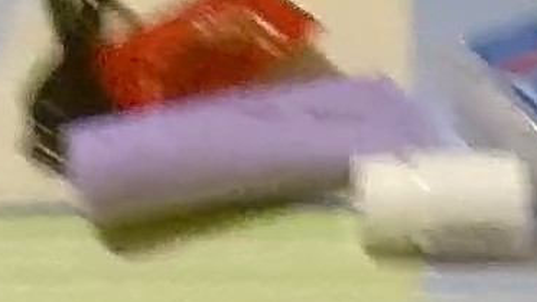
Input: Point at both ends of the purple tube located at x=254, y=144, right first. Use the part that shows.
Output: x=439, y=104 and x=70, y=191
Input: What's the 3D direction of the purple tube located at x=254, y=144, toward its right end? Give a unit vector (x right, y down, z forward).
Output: x=0.90, y=-0.22, z=0.36
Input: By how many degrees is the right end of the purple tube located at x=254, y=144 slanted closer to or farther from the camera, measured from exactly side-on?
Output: 21° farther
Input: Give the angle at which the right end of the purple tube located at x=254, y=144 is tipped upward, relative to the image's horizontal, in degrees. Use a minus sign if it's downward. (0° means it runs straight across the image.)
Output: 13
